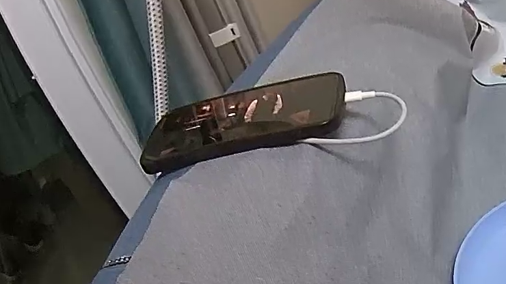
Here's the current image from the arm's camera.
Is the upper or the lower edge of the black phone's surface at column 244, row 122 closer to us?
Lower
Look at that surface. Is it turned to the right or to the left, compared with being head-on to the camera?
Left
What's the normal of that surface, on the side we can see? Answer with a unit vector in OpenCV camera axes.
(-0.31, -0.79, -0.52)
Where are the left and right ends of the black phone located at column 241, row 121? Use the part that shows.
column 137, row 150 and column 347, row 100
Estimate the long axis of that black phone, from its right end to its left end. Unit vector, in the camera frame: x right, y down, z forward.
(-0.94, 0.18, 0.29)
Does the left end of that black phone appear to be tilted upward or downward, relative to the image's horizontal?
Down
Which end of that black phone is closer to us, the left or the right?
Right
